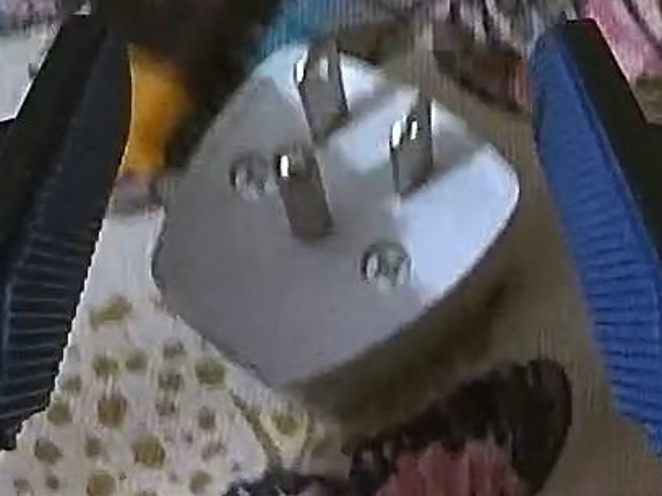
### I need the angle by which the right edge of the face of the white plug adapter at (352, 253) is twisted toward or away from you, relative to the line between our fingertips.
Toward by 8 degrees

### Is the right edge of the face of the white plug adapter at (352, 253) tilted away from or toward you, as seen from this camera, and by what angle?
Toward by 6 degrees

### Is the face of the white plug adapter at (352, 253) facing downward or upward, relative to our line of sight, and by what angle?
Up by 13 degrees

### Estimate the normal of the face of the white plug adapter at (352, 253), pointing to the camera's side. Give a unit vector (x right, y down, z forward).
(-0.13, -0.23, -0.96)

